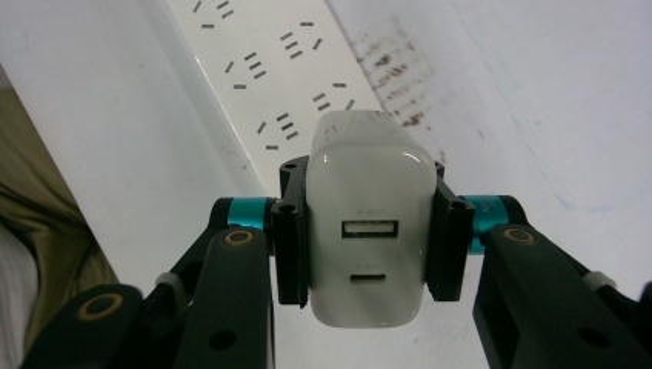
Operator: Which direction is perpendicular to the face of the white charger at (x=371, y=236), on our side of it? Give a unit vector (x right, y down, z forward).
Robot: x=0.02, y=0.29, z=-0.96
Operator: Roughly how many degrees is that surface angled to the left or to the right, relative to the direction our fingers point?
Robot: 1 degree right
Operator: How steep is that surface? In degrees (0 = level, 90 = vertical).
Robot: 15 degrees
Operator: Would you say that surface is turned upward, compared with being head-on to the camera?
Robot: no
